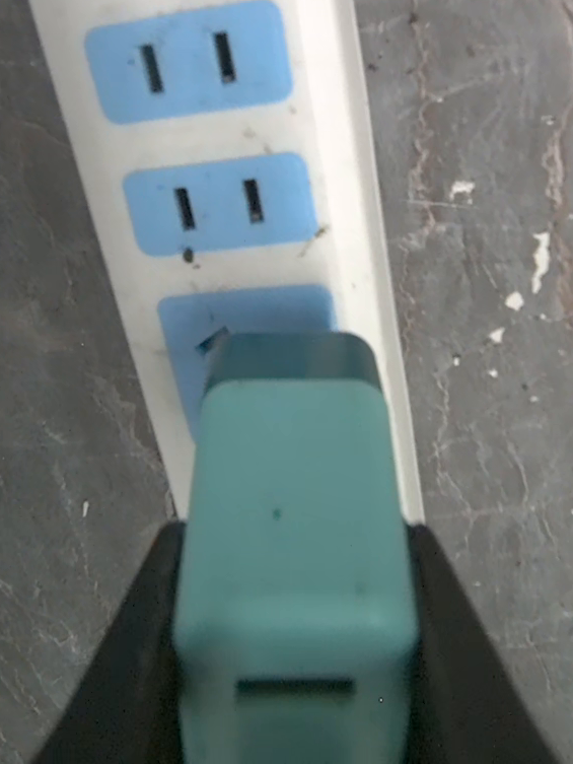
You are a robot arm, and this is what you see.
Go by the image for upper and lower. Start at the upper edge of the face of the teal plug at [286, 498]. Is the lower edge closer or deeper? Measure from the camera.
Closer.
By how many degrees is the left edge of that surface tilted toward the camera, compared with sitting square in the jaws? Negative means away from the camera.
-3
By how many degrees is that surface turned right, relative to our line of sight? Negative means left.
-5
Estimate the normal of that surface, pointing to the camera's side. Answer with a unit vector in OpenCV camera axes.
(-0.07, -0.71, -0.70)
